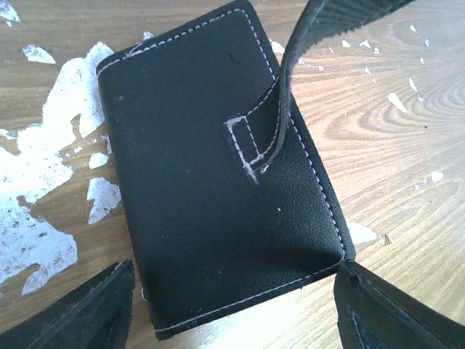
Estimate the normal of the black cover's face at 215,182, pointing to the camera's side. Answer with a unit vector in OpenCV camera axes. x=-0.10, y=-0.11, z=-0.99
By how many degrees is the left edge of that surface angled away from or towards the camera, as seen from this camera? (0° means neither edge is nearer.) 9 degrees away
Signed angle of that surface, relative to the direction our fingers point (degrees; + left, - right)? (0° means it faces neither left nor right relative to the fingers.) 6
